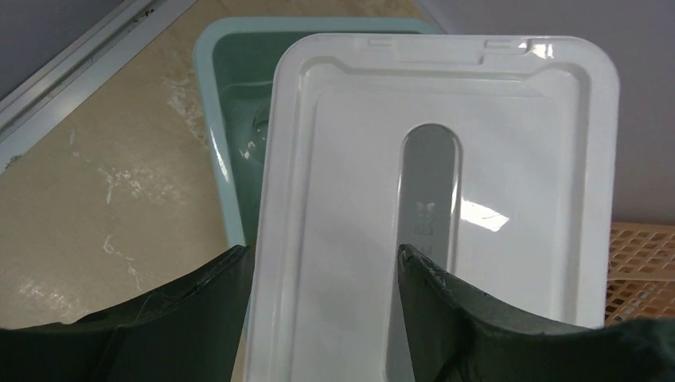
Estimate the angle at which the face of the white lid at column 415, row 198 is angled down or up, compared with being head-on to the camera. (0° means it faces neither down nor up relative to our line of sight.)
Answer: up by 2°
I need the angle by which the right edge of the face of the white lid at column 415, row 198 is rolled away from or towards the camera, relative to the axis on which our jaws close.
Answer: towards by 5°
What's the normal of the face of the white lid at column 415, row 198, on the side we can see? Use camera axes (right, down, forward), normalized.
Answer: [-0.10, -0.05, -0.99]
